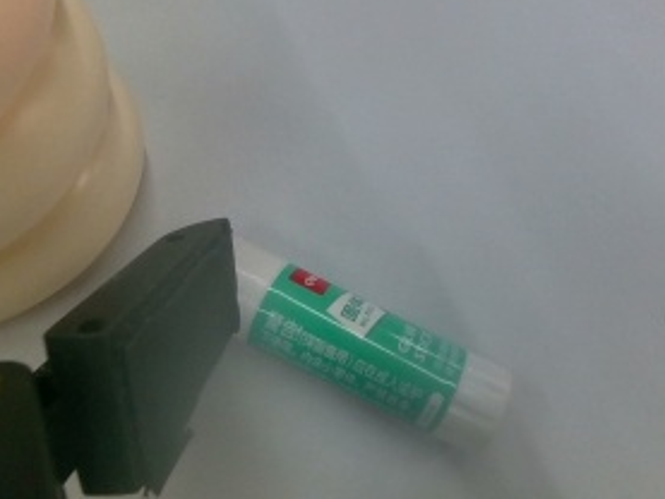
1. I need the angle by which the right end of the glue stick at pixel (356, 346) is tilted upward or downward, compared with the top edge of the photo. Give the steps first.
Ends: right (500, 420); left (215, 272)
Result: 27 degrees down
